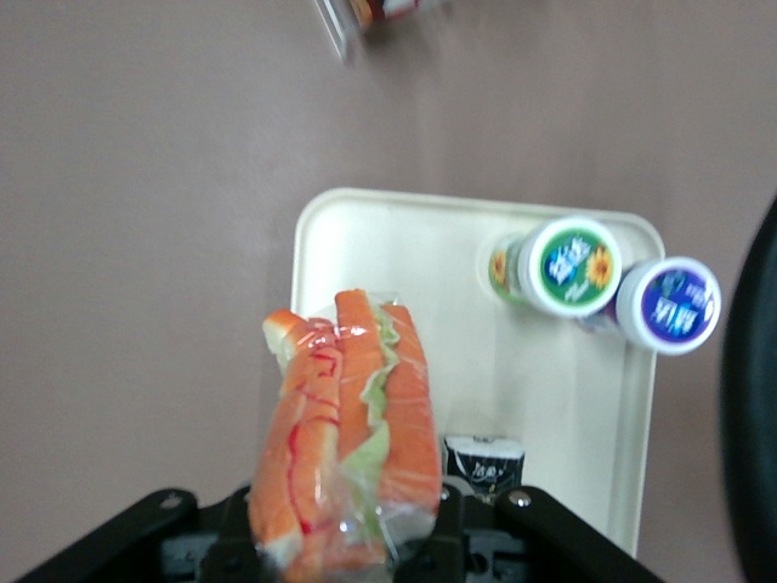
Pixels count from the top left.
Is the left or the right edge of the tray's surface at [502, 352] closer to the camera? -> left
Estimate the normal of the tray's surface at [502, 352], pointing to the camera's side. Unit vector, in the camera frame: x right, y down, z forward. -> (0.08, 0.05, -1.00)
